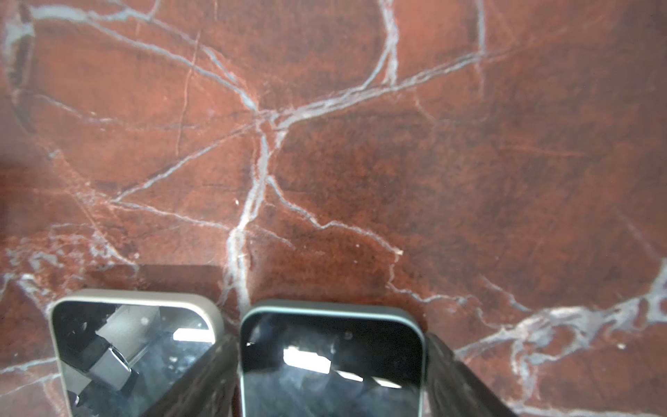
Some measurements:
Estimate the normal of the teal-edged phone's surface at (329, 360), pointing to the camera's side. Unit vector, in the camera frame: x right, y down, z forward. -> [-0.05, 0.15, -0.99]
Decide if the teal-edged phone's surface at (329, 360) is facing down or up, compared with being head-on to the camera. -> down
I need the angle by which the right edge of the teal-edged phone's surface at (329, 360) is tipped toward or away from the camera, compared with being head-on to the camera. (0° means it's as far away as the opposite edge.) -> 5 deg toward
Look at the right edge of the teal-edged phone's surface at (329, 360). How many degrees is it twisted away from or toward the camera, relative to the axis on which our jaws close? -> 6 deg toward
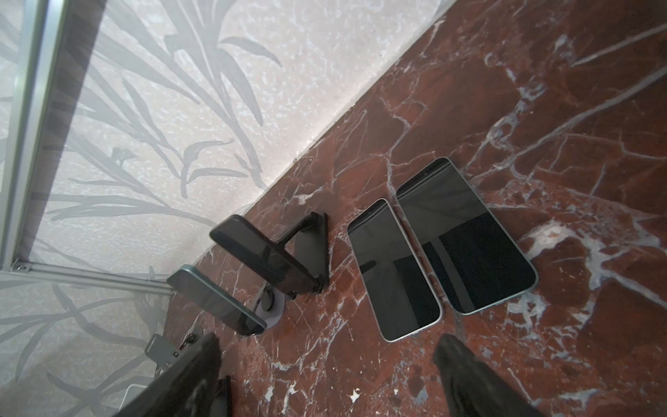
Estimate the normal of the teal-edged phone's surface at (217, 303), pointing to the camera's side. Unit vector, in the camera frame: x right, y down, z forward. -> [-0.20, 0.60, -0.78]
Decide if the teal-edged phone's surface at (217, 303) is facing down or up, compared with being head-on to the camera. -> down
